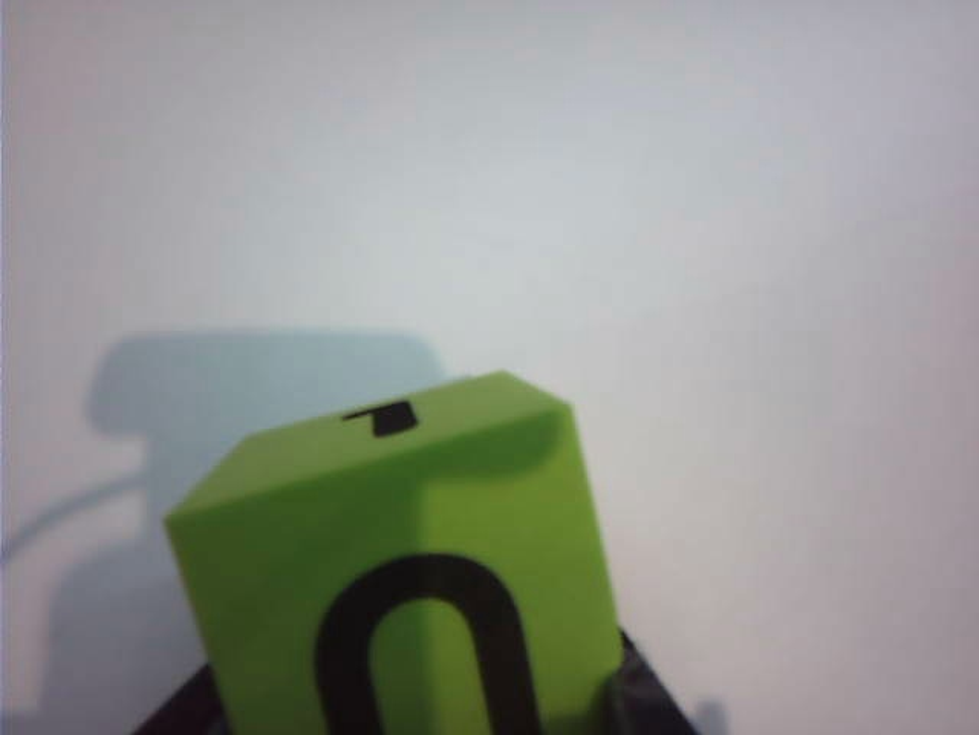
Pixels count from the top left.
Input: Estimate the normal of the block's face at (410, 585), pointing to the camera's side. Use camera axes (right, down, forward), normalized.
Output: [0.12, 0.10, -0.99]
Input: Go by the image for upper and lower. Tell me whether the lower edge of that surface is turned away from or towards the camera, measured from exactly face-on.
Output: away from the camera
